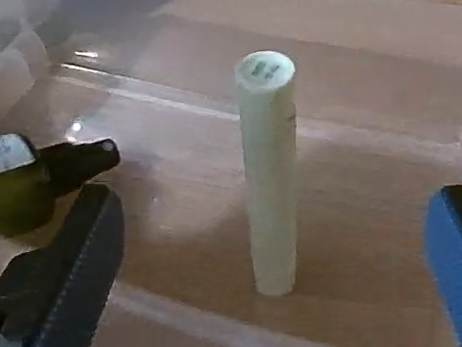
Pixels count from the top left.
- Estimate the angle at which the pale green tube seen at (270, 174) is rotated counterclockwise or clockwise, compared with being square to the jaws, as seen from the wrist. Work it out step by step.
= Ends: lower (279, 296); upper (262, 51)
Axis, upper to lower (right, down, forward): x=0.09, y=0.64, z=0.76
Fingers: x=0.06, y=-0.45, z=0.89
Result: 3° CCW
